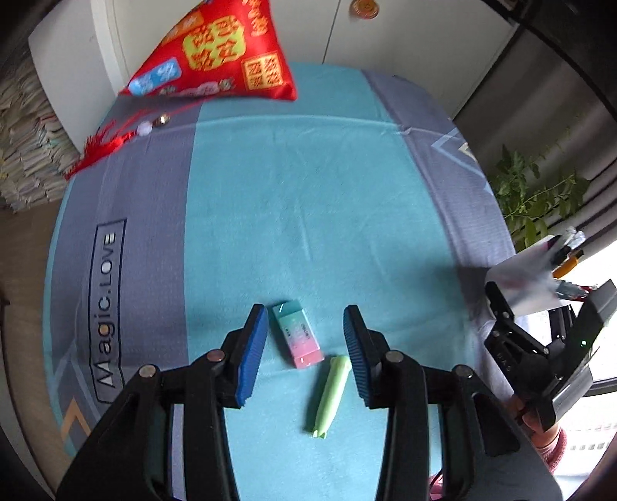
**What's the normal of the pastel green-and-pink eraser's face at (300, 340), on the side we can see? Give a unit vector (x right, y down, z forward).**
(0.16, -0.39, -0.91)

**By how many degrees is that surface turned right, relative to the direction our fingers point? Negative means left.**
11

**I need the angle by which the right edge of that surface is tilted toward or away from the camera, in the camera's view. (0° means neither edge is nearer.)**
Away by 8 degrees.

